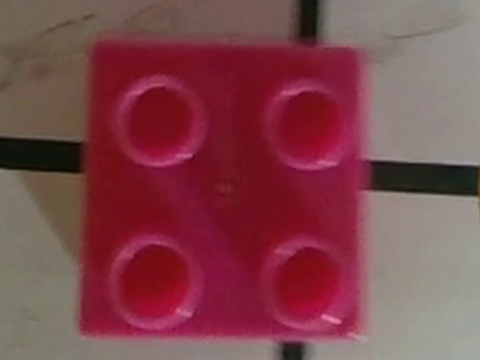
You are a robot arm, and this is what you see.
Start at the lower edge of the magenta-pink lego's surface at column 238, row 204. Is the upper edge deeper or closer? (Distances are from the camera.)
closer
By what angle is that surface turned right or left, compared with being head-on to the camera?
5 degrees right
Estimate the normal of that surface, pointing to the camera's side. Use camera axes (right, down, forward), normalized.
x=0.09, y=0.19, z=-0.98
